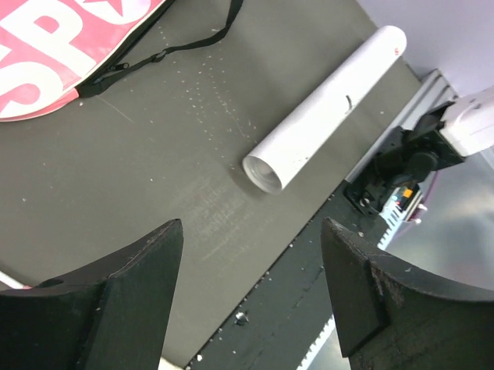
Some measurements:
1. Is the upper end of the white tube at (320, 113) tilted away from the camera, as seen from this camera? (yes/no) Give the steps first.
Ends: upper (398, 28); lower (255, 184)
Axis, lower to upper (right, down, forward): [0.62, -0.66, 0.42]
Result: yes
